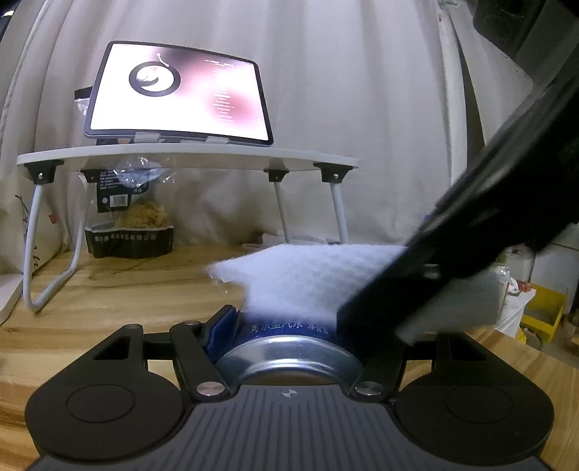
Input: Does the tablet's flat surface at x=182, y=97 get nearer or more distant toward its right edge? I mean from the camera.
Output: more distant
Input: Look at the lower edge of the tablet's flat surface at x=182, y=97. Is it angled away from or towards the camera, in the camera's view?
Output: towards
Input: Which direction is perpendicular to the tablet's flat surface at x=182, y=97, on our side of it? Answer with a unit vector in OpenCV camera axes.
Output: (0.55, -0.26, -0.79)
